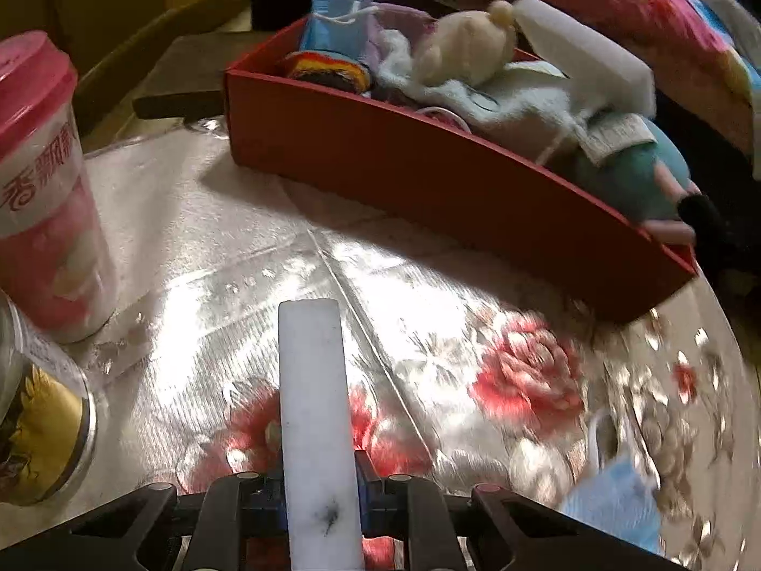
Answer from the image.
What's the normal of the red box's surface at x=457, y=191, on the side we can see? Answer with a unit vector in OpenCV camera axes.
(-0.31, 0.76, -0.58)
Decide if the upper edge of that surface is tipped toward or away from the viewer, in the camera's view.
toward the viewer
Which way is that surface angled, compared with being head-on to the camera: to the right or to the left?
to the left
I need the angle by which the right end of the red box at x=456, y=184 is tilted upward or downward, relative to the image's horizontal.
24° downward
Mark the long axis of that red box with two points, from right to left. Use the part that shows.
x=673, y=314 and x=213, y=107
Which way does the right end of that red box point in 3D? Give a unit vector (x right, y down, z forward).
(0.92, 0.38, 0.00)
